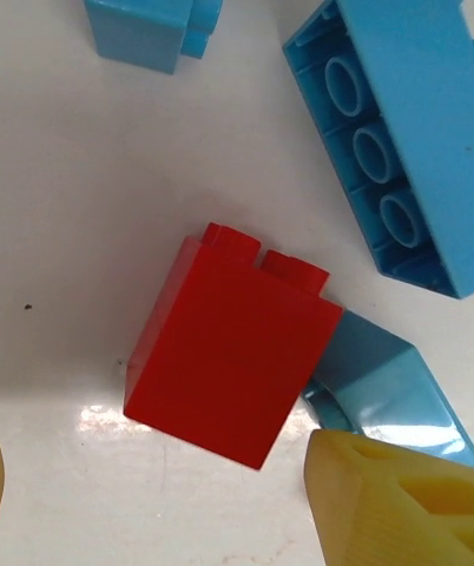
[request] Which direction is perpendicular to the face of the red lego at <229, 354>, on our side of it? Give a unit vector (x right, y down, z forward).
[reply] [0.19, 0.15, -0.97]
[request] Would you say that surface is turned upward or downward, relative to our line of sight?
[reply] down
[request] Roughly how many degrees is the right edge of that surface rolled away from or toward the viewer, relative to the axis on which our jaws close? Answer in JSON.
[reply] {"direction": "none", "degrees": 0}
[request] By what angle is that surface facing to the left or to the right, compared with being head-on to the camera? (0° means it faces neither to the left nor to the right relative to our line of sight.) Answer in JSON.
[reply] {"direction": "right", "degrees": 10}
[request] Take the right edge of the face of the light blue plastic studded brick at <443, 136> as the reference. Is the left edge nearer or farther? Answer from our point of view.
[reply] nearer
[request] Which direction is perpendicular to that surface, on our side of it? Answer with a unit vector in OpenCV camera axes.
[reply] [0.18, 0.19, -0.97]
